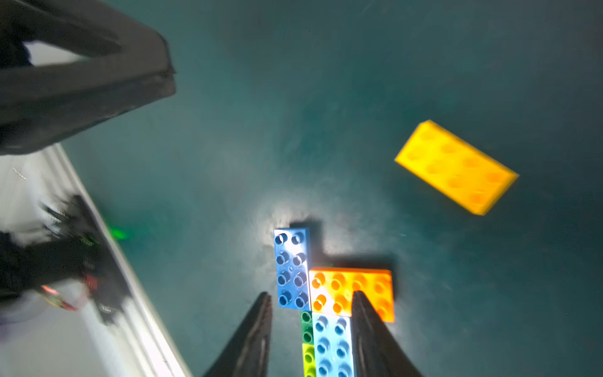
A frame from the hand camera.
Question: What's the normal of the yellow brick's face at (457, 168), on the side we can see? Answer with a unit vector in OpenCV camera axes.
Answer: (-0.36, -0.02, -0.93)

